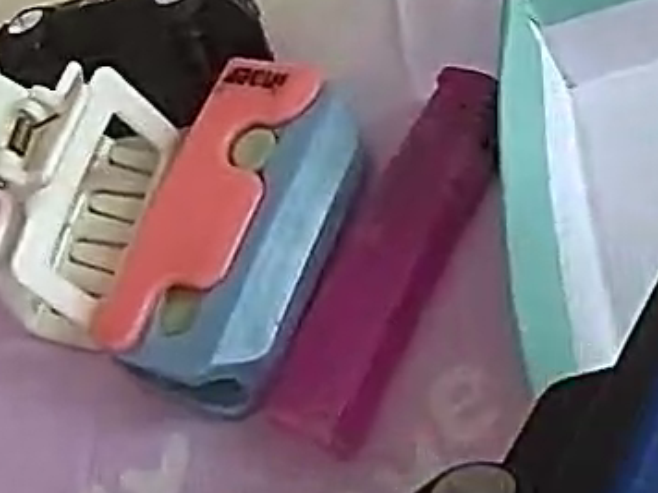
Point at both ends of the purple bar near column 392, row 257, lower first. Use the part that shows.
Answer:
column 301, row 440 and column 492, row 77
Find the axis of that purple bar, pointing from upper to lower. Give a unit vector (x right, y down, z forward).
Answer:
x=-0.50, y=0.84, z=-0.21
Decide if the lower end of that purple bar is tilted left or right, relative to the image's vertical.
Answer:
left
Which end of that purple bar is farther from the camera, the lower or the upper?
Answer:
the upper end
